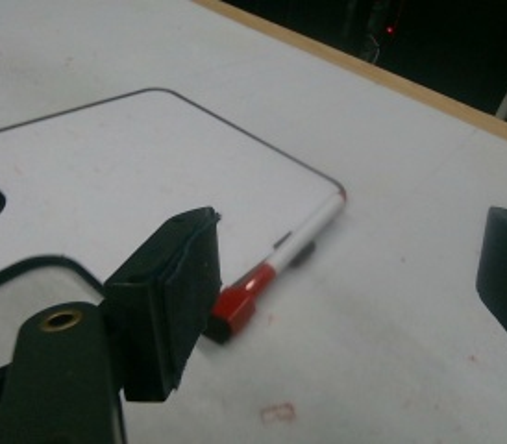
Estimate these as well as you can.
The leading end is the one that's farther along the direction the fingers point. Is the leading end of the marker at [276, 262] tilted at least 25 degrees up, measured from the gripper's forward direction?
nope

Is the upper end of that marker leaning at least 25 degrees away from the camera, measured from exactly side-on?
yep

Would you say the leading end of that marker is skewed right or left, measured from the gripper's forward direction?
right

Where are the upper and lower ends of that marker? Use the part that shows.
[344, 194] and [205, 334]

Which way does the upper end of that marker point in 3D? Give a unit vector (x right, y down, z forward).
[0.58, -0.47, 0.66]

